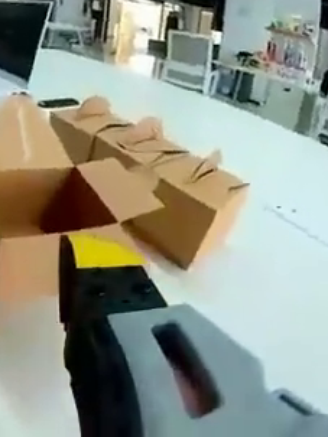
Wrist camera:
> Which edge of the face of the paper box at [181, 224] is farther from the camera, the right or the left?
Left
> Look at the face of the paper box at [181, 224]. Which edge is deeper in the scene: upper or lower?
Lower
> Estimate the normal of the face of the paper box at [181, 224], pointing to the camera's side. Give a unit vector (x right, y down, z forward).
[-0.61, 0.30, -0.73]
